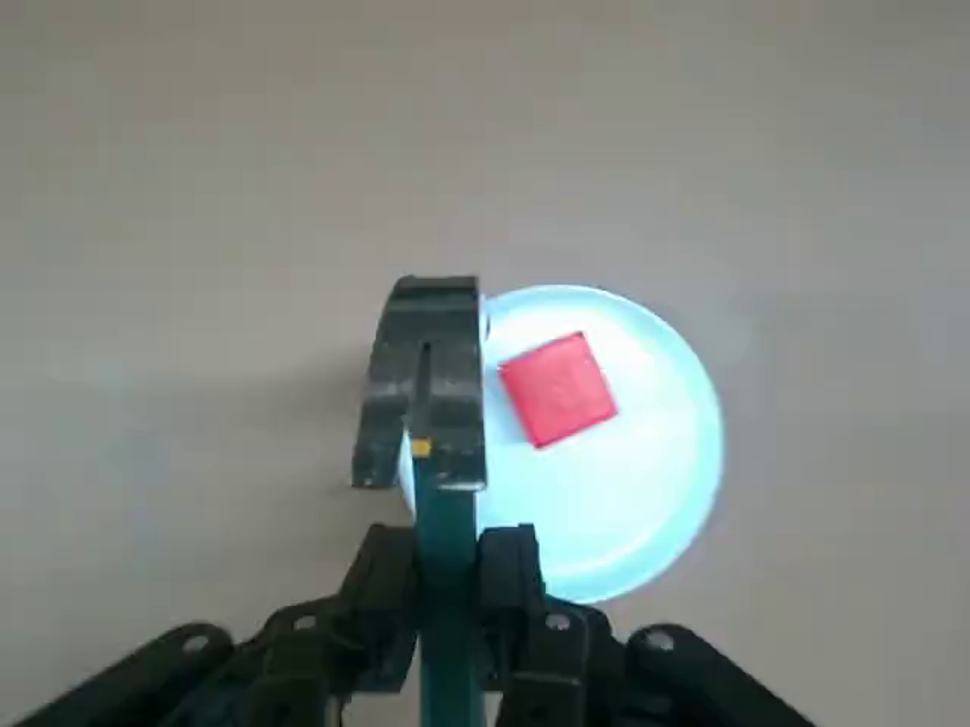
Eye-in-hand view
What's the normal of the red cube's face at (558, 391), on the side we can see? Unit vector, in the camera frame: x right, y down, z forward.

[0.02, -0.04, -1.00]

